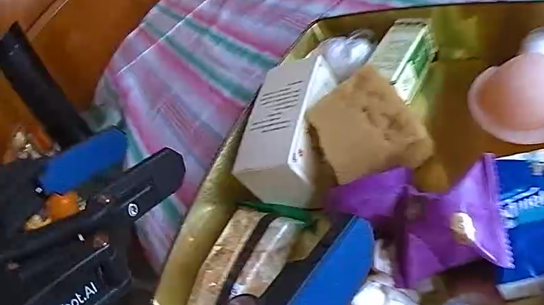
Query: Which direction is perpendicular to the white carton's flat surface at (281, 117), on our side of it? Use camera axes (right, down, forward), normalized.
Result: [-0.56, -0.57, -0.60]
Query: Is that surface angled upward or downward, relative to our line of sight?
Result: Upward
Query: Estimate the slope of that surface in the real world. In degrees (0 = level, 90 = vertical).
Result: 3 deg
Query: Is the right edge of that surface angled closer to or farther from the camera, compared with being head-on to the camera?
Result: Closer to the camera
